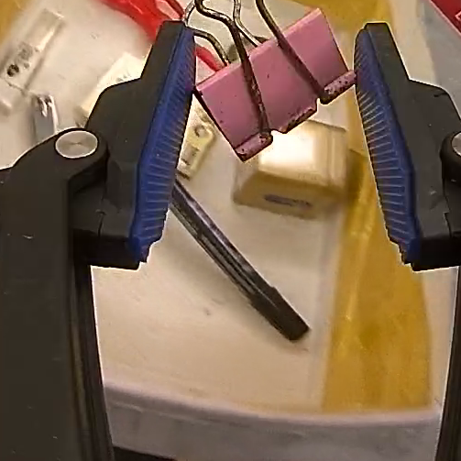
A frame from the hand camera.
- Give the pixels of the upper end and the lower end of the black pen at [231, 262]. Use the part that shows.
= [164, 181] and [303, 337]
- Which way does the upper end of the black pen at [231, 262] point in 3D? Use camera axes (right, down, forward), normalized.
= (-0.62, -0.78, -0.11)
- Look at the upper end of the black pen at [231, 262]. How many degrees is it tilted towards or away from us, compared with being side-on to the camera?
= towards by 9 deg
